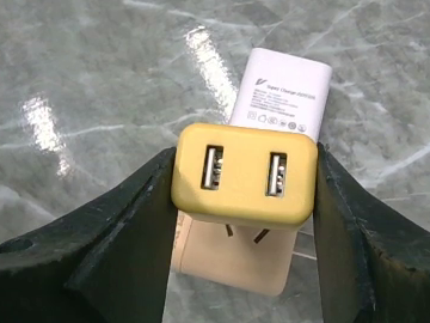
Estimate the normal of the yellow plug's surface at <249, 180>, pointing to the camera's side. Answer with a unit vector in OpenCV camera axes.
[-0.12, -0.19, -0.98]
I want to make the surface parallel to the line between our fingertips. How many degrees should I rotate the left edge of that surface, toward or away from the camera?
turn it toward the camera by 1°
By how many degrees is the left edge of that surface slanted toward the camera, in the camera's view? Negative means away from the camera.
-3
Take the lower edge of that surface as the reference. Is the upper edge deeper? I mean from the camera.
yes
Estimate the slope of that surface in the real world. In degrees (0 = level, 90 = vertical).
2°
